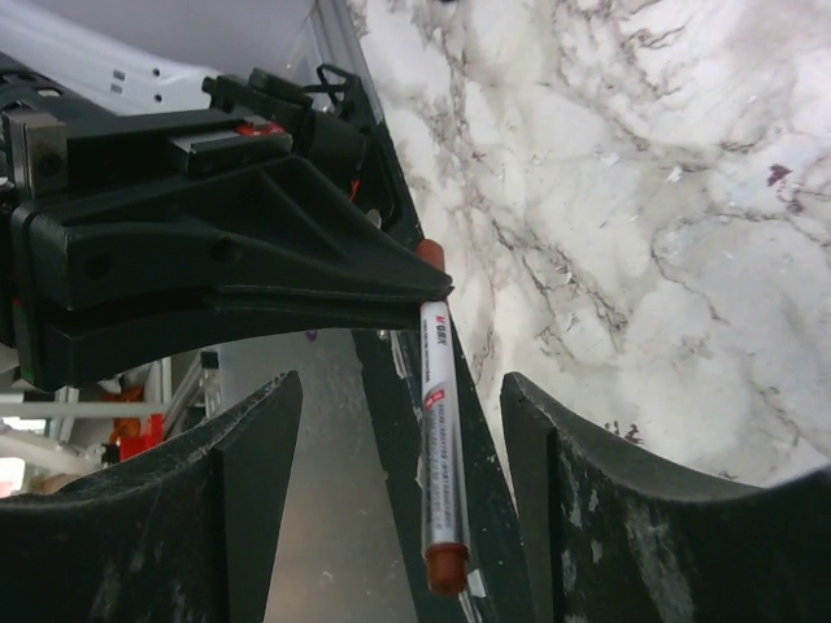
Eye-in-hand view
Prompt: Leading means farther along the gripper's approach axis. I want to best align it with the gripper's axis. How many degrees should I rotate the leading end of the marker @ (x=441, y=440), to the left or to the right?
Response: 0 degrees.

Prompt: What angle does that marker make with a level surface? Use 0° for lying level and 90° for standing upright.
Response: 24 degrees.

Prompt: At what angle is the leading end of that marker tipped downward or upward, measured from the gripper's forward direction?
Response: Down by 11 degrees.

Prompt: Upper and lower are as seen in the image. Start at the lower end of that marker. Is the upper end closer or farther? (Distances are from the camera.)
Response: Farther.

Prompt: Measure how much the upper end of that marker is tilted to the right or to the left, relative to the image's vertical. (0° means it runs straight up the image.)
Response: Left by 3 degrees.

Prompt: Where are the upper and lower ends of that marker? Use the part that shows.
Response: (x=434, y=301) and (x=449, y=596)

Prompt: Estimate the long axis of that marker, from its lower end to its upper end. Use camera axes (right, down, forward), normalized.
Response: x=0.00, y=-0.62, z=0.78

